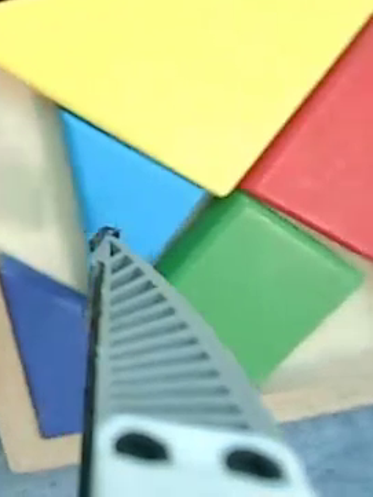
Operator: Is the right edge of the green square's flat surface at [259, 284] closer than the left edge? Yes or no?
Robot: No
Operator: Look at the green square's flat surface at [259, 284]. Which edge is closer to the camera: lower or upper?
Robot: Upper
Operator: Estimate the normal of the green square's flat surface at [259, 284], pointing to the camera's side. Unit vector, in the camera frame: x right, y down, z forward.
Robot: (0.31, 0.44, -0.84)
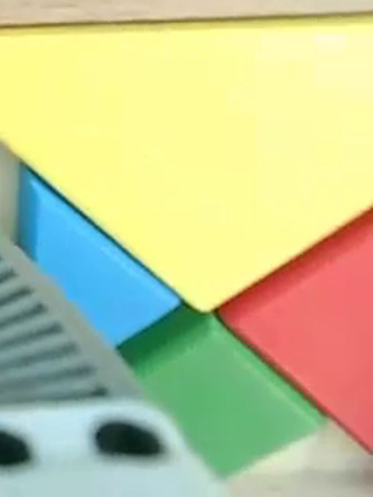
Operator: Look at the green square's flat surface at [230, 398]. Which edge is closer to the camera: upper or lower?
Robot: Upper
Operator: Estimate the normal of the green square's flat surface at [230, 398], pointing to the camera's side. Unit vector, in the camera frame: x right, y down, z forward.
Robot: (0.34, 0.61, -0.72)
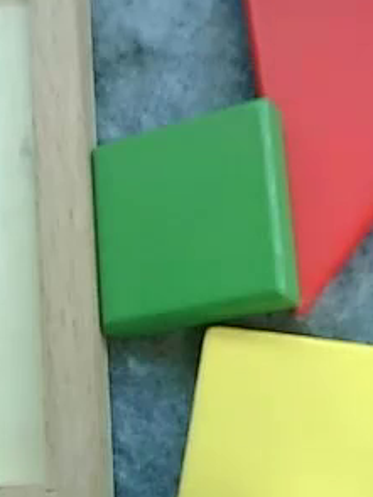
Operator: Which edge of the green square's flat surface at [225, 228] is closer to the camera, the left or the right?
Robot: Right
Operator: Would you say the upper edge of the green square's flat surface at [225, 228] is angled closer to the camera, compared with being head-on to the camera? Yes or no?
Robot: No
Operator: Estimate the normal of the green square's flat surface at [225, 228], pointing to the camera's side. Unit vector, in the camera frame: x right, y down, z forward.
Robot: (-0.45, -0.28, -0.85)
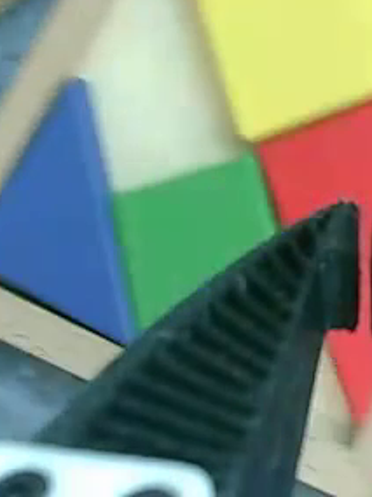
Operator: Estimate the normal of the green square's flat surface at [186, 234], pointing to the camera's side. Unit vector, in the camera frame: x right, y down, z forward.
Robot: (-0.29, -0.03, -0.96)
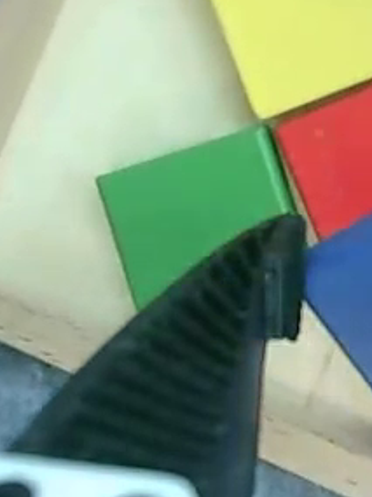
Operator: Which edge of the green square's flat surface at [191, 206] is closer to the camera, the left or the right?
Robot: Right
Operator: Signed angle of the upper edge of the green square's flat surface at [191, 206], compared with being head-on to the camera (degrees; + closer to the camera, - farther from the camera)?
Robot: 9
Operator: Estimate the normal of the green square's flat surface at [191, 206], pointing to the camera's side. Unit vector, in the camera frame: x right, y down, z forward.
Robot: (-0.29, 0.19, -0.94)
